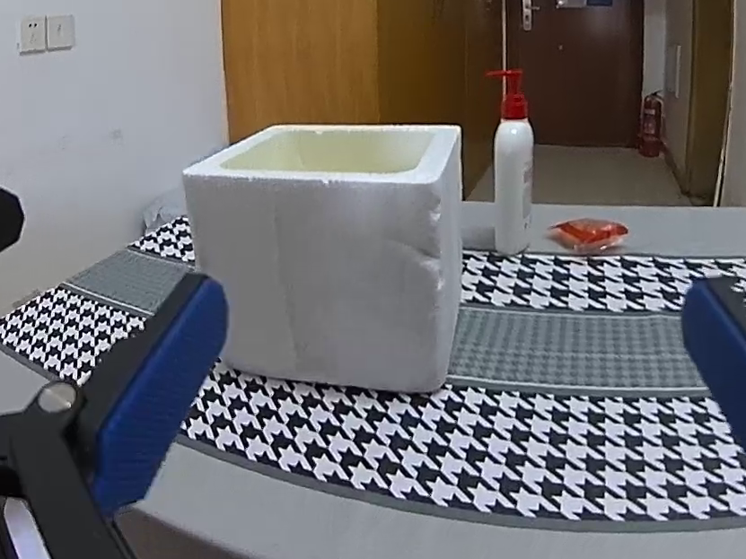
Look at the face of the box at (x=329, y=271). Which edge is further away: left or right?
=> left
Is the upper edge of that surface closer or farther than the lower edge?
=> closer
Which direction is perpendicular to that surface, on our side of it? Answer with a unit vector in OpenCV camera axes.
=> x=-0.21, y=0.45, z=-0.87
